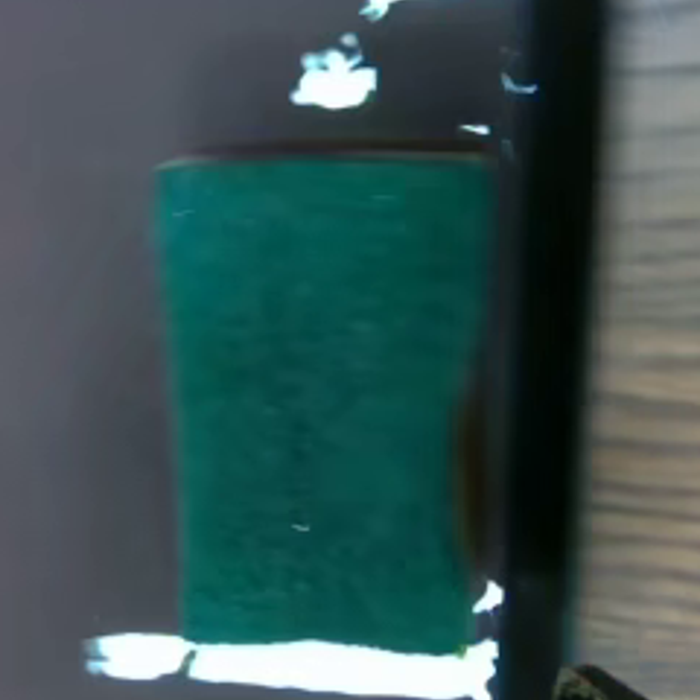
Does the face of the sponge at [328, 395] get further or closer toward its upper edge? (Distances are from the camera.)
Closer
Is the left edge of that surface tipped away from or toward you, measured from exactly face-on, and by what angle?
8 deg away
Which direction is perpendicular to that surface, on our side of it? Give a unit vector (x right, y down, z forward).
(-0.10, 0.31, -0.95)
